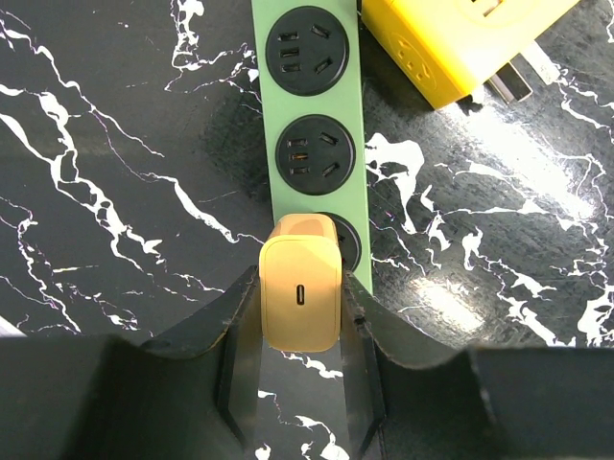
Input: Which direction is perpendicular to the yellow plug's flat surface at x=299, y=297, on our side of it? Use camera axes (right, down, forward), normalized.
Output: (-0.05, 0.28, -0.96)
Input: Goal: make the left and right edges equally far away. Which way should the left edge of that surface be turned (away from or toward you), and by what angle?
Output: turn it 4° toward me
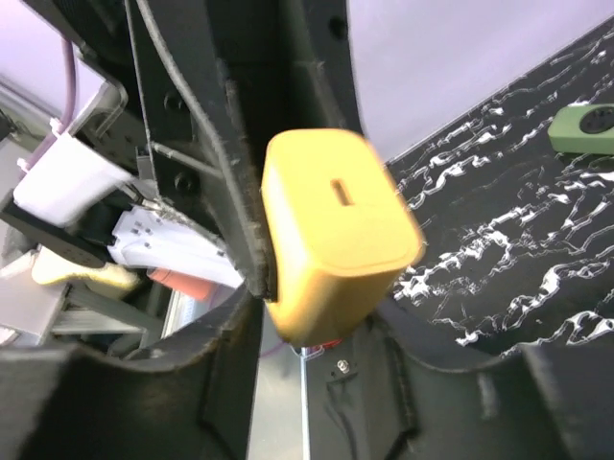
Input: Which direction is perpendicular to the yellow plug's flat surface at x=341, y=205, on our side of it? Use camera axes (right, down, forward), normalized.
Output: (0.04, -0.52, -0.85)
